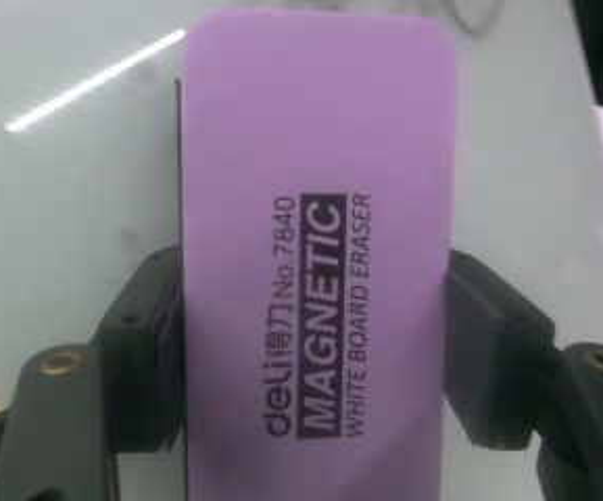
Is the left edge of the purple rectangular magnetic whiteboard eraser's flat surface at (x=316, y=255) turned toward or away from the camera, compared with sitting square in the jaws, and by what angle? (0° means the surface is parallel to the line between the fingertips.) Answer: 5° toward
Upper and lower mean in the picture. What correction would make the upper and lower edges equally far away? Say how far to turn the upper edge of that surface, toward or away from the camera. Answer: Turn it 5° away from the camera
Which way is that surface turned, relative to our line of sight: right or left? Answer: Right
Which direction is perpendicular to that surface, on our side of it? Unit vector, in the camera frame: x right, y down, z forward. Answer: x=0.18, y=0.08, z=-0.98
